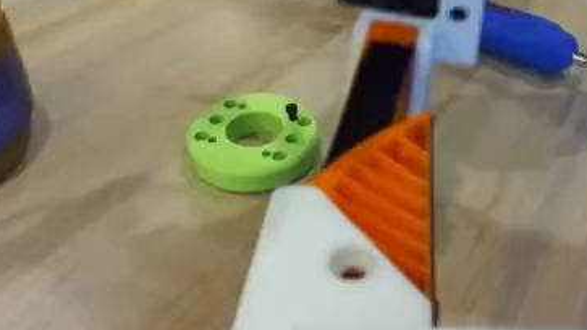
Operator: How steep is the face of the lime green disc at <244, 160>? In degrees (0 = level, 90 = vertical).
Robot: 1 deg
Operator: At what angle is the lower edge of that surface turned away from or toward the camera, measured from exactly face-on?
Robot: 48 deg toward
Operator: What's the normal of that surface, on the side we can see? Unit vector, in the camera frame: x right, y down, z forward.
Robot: [-0.06, -0.73, -0.68]
